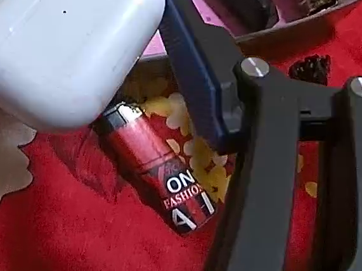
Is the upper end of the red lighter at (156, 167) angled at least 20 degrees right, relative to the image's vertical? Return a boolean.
false
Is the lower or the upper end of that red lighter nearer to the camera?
the upper end
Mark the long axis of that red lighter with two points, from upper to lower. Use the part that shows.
(109, 107) and (204, 224)
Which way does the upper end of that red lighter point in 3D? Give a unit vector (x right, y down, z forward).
x=-0.61, y=-0.79, z=-0.11
